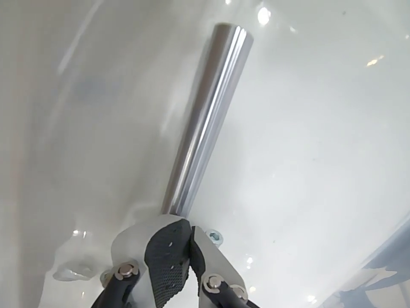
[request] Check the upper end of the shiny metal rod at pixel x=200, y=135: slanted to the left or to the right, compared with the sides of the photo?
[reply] to the right
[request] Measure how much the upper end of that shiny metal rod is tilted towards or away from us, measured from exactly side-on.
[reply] 5° towards us
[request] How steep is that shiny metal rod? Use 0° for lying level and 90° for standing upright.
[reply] 2°
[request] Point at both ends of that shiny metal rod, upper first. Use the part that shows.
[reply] x=237, y=25 and x=172, y=216
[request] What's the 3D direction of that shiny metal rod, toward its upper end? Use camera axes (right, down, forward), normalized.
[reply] [0.34, -0.93, -0.15]
